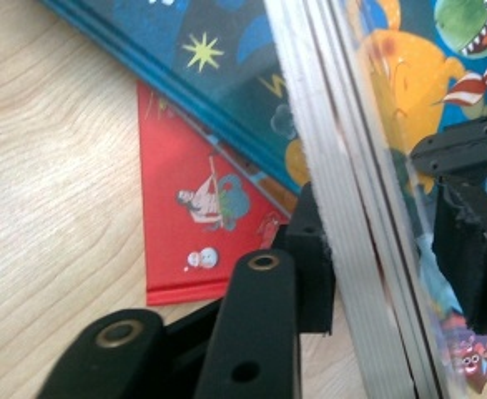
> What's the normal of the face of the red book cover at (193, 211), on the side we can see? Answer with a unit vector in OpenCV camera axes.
x=0.06, y=-0.03, z=-1.00
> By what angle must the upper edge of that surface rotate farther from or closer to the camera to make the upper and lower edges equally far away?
0 deg
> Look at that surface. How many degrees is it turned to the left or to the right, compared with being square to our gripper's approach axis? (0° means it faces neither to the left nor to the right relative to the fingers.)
22 deg right
